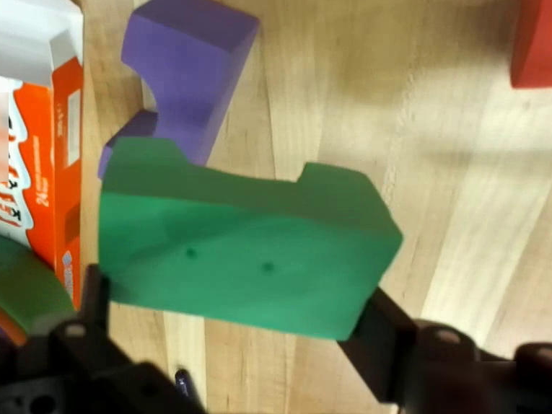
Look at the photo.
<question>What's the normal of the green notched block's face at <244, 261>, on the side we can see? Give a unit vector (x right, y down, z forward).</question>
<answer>(0.08, 0.48, -0.88)</answer>
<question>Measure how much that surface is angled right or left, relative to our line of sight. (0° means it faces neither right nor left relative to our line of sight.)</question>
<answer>Right by 2°</answer>
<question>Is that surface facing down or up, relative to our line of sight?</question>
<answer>Down</answer>
